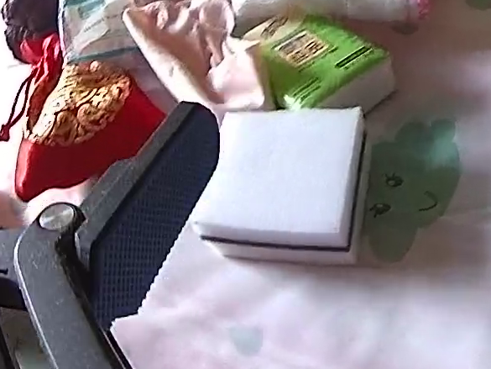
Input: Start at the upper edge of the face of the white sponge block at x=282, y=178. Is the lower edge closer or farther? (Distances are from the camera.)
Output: closer
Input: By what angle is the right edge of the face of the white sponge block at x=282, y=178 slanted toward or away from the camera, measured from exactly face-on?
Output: toward by 23°
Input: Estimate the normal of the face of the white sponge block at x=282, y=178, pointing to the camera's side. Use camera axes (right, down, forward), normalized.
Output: x=-0.38, y=-0.52, z=-0.76
